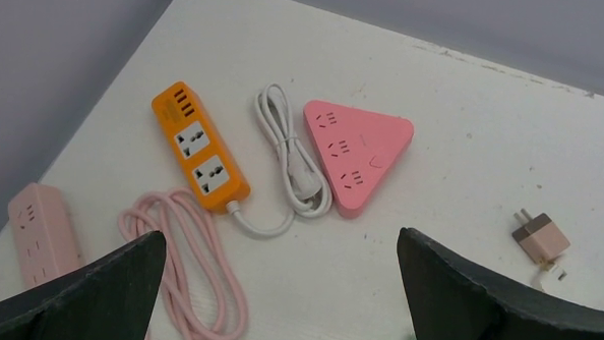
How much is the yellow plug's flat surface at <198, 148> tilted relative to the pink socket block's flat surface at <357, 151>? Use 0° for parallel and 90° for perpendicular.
14 deg.

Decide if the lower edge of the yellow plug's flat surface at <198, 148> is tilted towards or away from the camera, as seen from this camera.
Towards the camera.

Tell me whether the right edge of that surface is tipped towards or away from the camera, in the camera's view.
Towards the camera.

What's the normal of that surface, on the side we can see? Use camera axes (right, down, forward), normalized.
(-0.25, -0.29, -0.93)

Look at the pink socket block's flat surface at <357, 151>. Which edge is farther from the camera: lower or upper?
The upper edge.

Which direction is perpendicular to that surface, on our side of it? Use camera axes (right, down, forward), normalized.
(-0.07, -0.44, -0.89)

